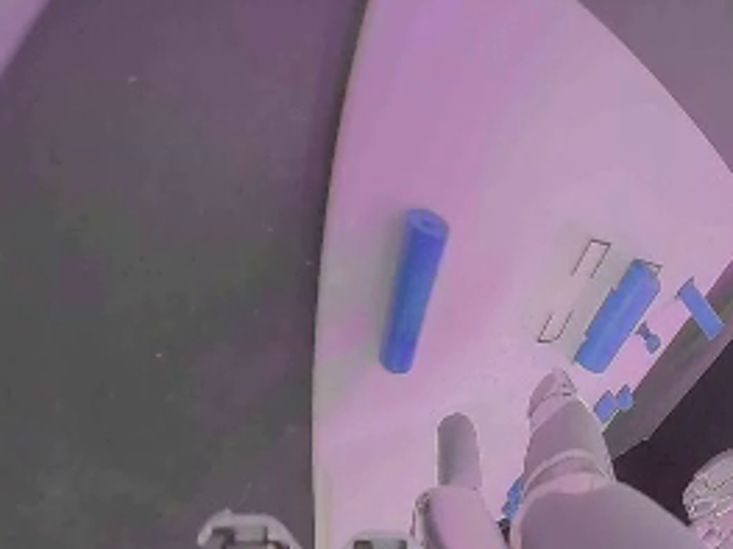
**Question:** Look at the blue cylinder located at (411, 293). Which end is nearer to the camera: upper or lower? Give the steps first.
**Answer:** Ends: upper (432, 213); lower (394, 372)
Axis, lower to upper (right, down, forward): x=0.14, y=-0.83, z=-0.54
Result: Upper.

